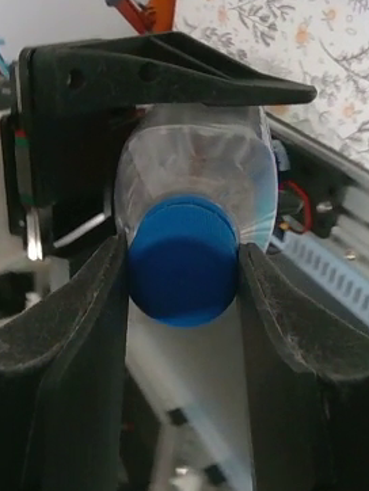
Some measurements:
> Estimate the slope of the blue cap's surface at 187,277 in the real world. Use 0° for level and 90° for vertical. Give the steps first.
Normal (right, down, forward): x=-0.03, y=0.31, z=-0.95
Up: x=-0.86, y=0.18, z=-0.48
Result: 57 deg
